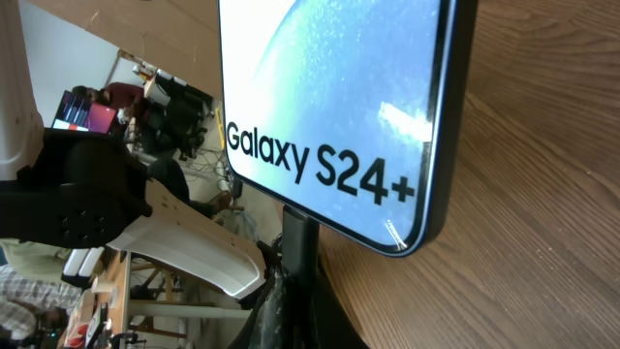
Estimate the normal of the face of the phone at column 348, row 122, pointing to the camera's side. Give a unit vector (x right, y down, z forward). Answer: x=-0.68, y=0.17, z=-0.71
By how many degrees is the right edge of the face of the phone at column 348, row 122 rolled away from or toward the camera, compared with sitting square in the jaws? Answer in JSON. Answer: {"direction": "toward", "degrees": 43}
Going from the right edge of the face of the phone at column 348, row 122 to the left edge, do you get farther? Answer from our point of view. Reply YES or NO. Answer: YES
